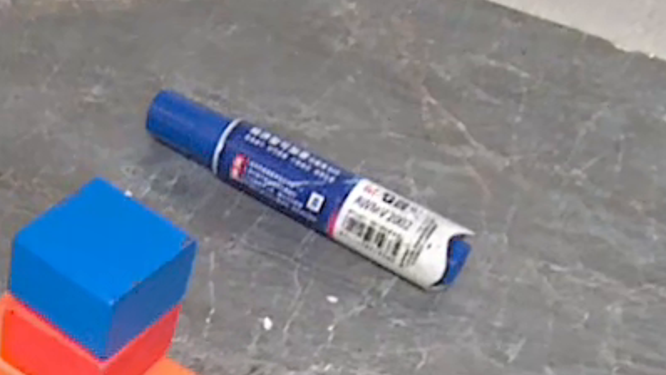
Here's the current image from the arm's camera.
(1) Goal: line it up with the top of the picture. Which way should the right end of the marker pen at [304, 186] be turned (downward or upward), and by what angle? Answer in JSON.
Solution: {"turn": "up", "degrees": 28}
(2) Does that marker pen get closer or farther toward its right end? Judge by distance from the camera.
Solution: Closer.
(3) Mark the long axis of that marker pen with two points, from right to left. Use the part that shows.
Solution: [461, 269] and [150, 105]
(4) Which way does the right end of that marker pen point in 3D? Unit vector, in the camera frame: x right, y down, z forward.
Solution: [0.83, 0.44, -0.34]
